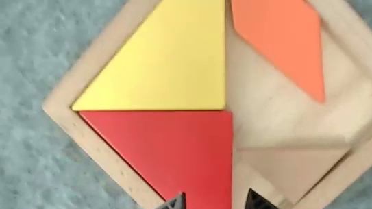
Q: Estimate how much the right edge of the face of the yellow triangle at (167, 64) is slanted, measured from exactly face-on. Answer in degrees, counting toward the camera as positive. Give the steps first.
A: Normal (right, down, forward): [-0.15, 0.04, -0.99]
Result: 12
